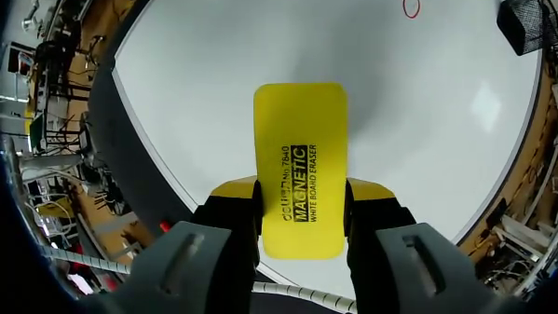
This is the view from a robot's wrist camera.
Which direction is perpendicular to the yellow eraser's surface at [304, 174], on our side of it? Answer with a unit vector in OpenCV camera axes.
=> (-0.13, 0.21, -0.97)
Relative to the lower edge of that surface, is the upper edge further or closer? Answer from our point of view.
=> closer
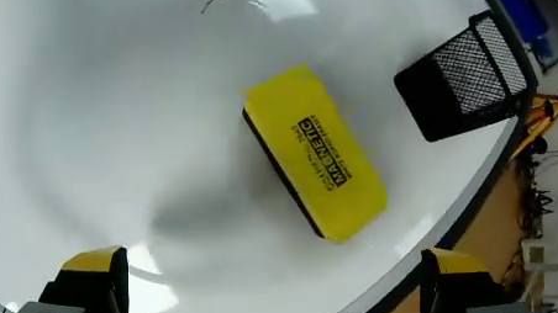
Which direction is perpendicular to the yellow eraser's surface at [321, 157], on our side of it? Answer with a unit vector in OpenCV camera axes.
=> (0.19, -0.15, -0.97)
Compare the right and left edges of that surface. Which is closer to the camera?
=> left
